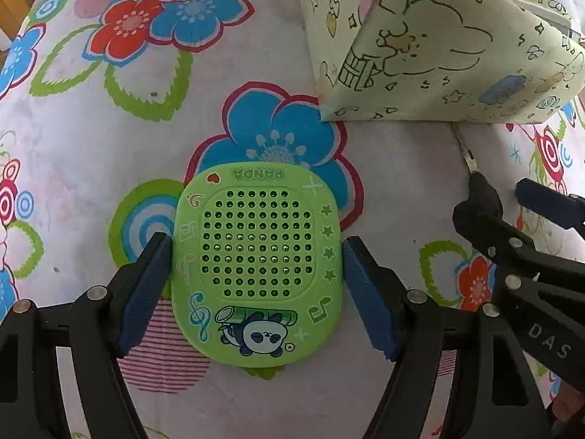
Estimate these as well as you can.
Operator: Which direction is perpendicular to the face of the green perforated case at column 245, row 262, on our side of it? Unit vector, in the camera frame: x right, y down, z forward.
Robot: [0.11, -0.21, -0.97]
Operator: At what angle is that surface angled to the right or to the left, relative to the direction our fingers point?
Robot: 2 degrees to the left
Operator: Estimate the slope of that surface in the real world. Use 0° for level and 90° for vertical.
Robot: 5 degrees
